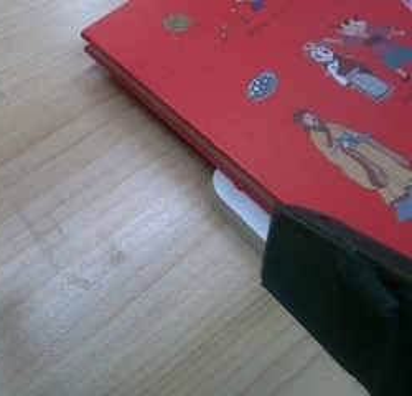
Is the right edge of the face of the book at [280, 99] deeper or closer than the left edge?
deeper
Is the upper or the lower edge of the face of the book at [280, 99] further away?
upper
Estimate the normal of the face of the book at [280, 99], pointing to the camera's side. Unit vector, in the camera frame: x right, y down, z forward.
(0.23, -0.42, -0.88)
